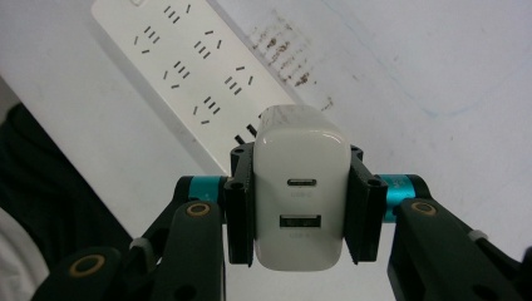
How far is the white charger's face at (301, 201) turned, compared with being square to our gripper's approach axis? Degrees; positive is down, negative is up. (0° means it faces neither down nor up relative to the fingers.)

-2

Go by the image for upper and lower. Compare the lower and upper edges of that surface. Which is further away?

the lower edge

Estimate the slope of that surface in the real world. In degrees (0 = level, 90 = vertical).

15 degrees

